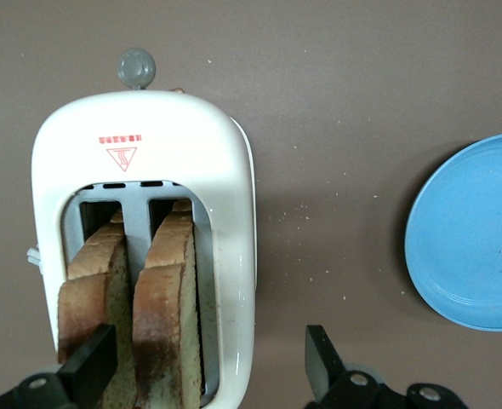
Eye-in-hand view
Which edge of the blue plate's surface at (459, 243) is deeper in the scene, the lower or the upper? Lower
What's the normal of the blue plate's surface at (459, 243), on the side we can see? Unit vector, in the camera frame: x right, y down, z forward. x=0.04, y=0.17, z=-0.99
